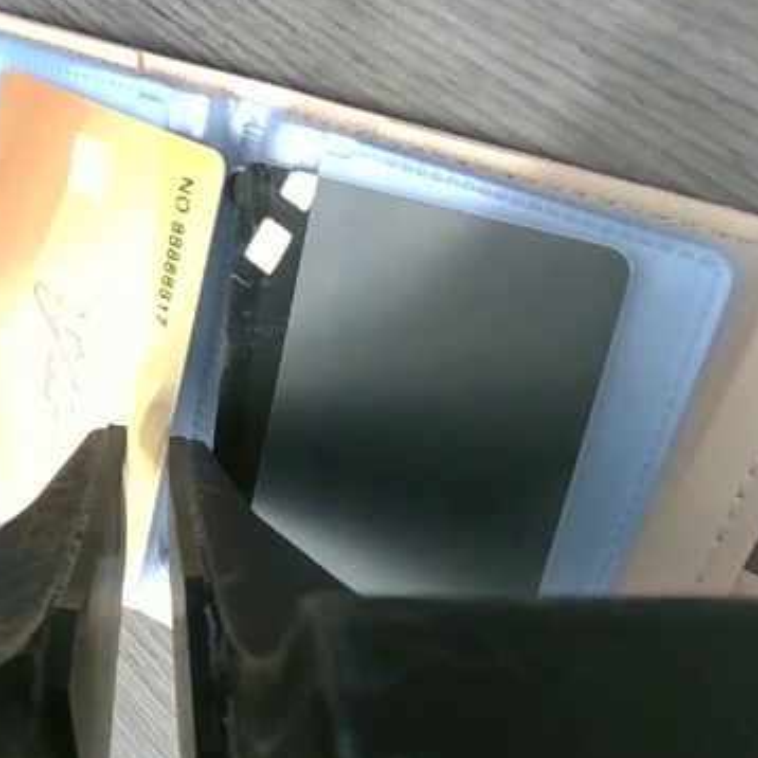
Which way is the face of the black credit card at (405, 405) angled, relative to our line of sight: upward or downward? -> down
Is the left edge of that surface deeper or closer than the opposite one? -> deeper
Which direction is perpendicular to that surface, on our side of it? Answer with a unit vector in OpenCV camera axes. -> (-0.45, 0.26, -0.85)
